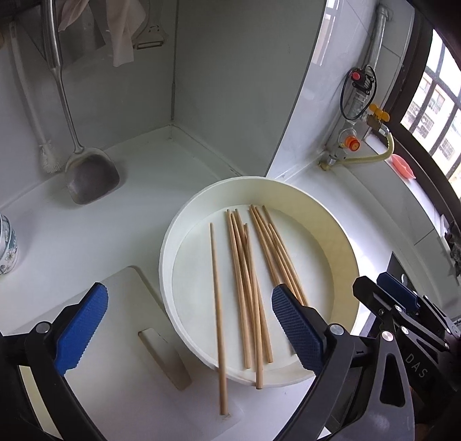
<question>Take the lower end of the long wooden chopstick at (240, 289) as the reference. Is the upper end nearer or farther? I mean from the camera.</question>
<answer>Farther.</answer>
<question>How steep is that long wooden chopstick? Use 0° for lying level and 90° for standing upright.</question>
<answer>0°.</answer>
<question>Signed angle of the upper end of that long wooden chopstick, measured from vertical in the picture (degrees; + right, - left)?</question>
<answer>-8</answer>
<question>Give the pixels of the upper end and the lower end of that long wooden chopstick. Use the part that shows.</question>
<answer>(227, 210) and (248, 368)</answer>
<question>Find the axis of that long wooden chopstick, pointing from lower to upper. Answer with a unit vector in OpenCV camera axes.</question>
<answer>[-0.15, -0.83, 0.54]</answer>
